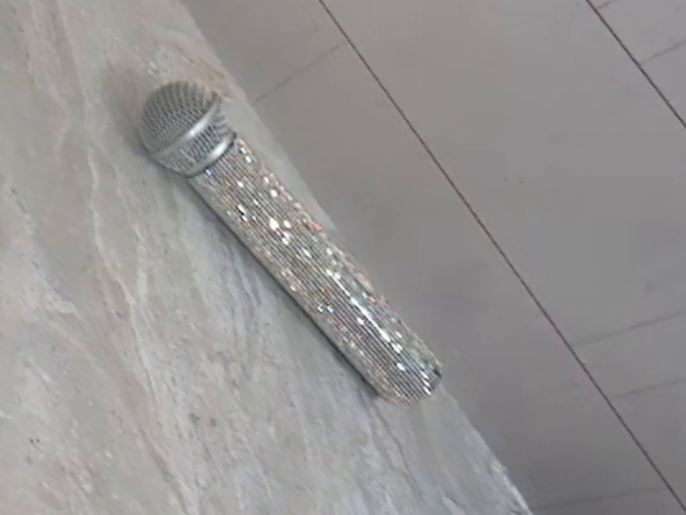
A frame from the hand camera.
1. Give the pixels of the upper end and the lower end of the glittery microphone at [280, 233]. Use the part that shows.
[155, 91] and [423, 397]
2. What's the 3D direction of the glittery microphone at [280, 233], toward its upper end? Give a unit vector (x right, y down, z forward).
x=-0.55, y=-0.68, z=-0.47
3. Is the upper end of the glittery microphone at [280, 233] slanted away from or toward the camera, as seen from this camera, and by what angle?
Toward by 26 degrees
